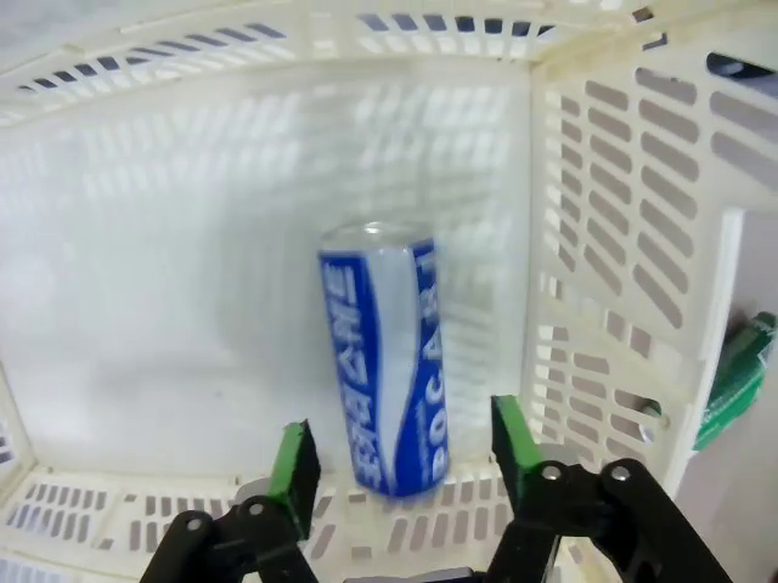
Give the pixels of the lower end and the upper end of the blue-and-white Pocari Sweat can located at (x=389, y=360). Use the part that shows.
(x=404, y=498) and (x=374, y=222)

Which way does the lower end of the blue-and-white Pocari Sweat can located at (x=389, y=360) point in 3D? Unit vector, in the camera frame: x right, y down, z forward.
[0.10, 0.96, 0.27]

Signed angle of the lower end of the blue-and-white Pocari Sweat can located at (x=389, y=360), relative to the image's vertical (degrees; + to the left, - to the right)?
-6

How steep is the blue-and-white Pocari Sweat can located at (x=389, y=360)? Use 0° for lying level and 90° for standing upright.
1°.

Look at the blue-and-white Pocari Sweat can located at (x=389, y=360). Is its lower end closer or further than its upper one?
Further.

